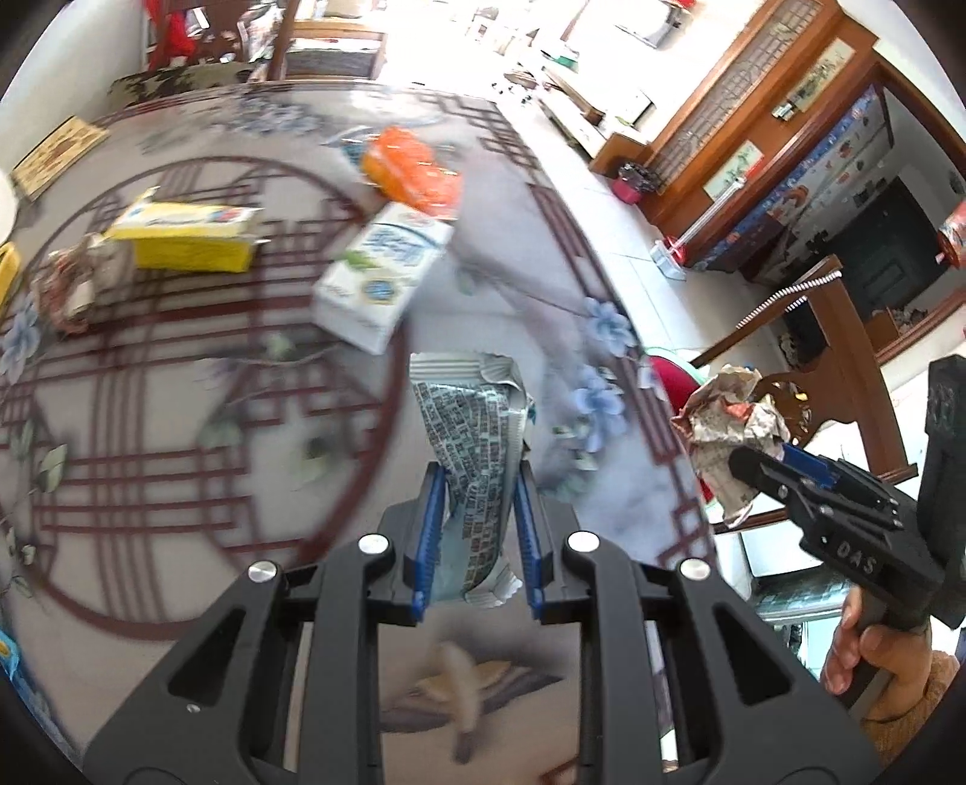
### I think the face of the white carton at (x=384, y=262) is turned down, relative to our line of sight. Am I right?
Nope.

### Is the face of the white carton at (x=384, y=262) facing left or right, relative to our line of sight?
Right.

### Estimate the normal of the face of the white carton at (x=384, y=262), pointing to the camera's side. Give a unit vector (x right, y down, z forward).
(0.38, -0.38, -0.84)

